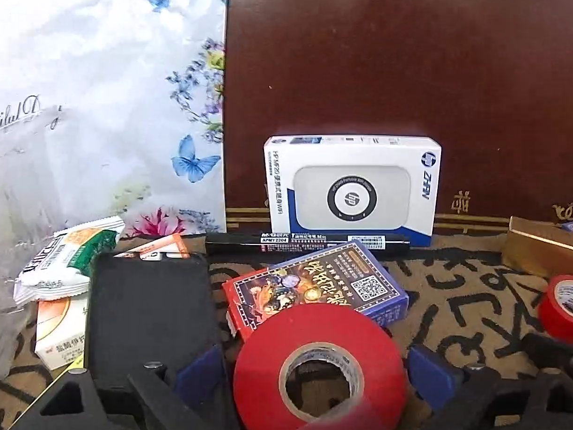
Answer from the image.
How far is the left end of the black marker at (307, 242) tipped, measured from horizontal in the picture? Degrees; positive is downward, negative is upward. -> 0
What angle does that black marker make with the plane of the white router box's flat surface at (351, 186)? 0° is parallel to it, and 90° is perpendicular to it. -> 1°
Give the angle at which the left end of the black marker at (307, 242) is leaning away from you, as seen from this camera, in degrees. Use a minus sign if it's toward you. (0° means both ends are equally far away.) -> 6
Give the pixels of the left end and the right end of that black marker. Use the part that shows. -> (205, 243) and (409, 242)
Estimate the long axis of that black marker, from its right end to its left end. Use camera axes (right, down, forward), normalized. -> (-0.99, 0.01, 0.15)
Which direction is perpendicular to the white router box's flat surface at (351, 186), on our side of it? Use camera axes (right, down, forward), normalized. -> (-0.12, 0.35, -0.93)
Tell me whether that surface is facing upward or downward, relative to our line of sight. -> down
